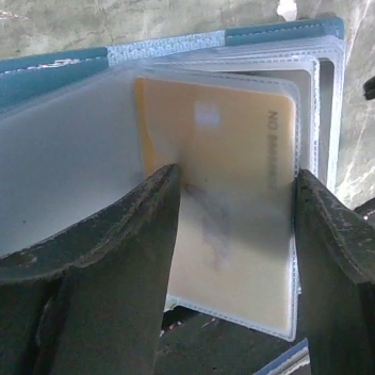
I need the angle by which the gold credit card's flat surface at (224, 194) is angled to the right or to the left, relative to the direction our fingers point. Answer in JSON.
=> {"direction": "left", "degrees": 27}
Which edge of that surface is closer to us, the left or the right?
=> the right edge
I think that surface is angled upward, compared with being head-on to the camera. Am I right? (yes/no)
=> no
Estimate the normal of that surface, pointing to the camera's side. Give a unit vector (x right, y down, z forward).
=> [-0.52, 0.42, -0.74]
